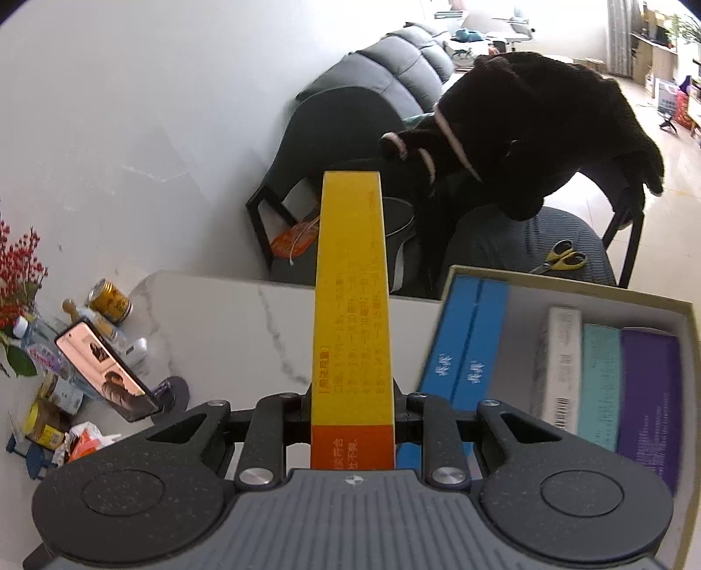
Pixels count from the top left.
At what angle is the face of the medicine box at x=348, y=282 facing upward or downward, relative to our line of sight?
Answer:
Upward by 25°.
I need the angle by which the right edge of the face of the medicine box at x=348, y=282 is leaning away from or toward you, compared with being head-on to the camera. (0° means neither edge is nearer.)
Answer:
Toward me by 2°.
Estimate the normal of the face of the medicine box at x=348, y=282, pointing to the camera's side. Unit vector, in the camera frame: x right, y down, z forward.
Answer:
(-0.03, -0.42, -0.91)
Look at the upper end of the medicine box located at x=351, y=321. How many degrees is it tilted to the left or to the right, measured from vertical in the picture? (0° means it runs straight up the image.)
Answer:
To the left by 1°.
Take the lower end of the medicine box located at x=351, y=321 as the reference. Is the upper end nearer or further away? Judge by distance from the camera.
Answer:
Further away.
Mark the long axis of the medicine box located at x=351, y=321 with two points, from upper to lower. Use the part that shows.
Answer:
x=349, y=171 and x=353, y=471
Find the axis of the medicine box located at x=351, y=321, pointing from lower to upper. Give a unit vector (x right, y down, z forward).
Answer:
(-0.01, -0.91, 0.40)
